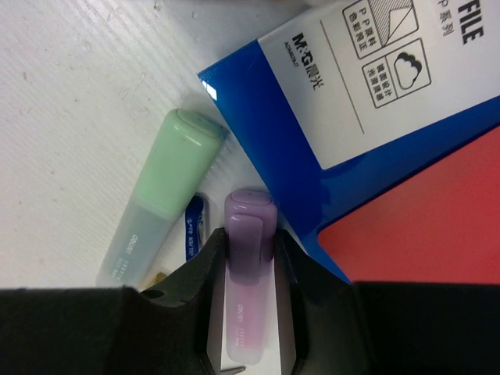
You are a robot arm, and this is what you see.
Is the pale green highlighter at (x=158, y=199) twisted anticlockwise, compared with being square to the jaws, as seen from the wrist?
no
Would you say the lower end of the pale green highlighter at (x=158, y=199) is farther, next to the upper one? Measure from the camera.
yes
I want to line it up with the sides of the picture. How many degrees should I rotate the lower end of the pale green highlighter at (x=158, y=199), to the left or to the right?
turn it 26° right
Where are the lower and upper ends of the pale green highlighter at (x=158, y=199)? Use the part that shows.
(x=112, y=291) and (x=200, y=115)
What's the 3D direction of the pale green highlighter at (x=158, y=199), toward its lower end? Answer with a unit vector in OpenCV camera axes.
x=-0.50, y=0.71, z=0.50
